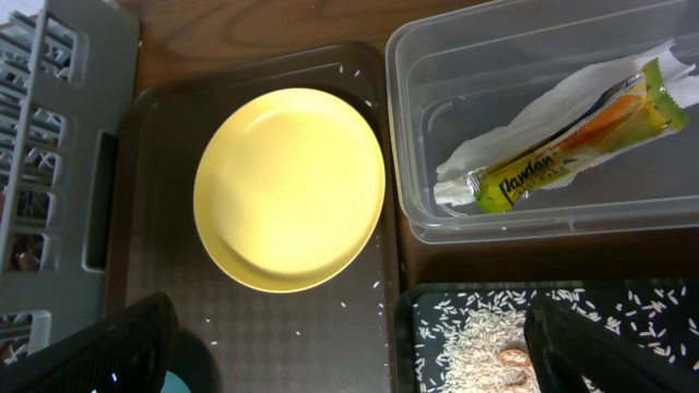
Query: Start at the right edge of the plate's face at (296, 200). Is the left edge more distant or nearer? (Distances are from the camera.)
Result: more distant
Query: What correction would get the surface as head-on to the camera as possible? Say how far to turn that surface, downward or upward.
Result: turn it 11 degrees downward
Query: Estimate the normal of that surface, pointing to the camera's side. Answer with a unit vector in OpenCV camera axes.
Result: [-0.27, -0.18, -0.95]
